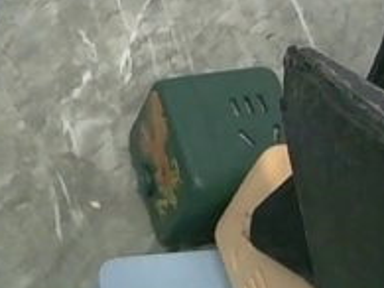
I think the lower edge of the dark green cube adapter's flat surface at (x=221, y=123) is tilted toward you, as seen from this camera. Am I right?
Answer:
Yes
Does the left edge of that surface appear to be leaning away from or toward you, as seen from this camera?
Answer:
Toward
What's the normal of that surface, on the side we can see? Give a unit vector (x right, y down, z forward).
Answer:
(0.26, -0.45, -0.85)
